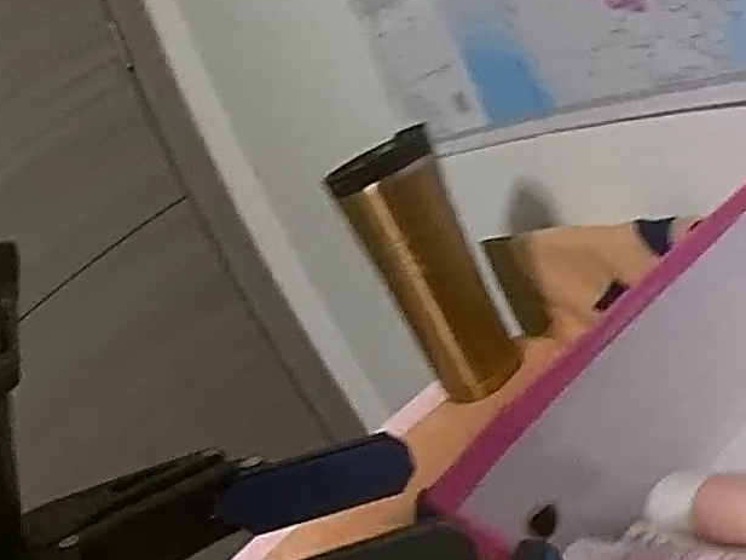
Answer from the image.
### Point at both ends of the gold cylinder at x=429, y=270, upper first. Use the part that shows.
x=372, y=145 and x=490, y=394

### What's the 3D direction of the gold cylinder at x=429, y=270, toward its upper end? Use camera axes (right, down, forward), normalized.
(-0.45, -0.85, -0.26)

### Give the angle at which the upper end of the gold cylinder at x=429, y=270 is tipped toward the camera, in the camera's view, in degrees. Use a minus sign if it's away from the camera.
17

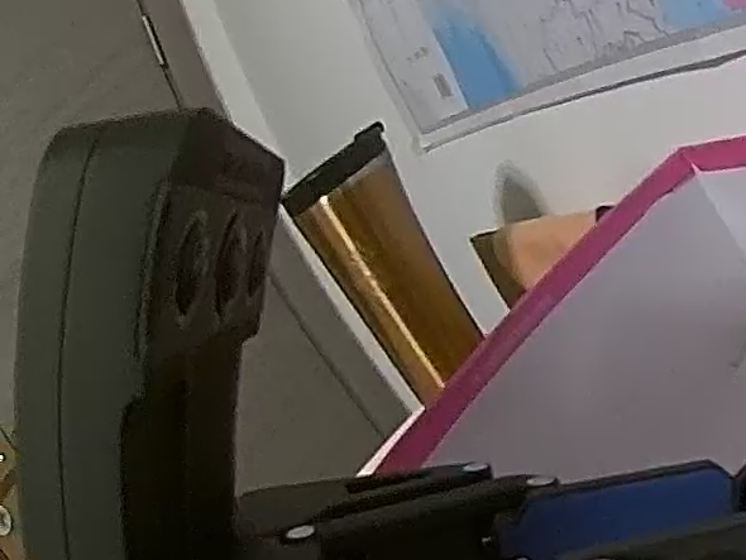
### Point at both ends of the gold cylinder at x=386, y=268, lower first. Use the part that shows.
x=451, y=383 and x=331, y=149

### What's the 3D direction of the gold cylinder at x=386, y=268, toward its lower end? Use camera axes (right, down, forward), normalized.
(0.50, 0.82, 0.26)

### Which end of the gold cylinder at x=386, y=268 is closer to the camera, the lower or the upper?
The upper end.

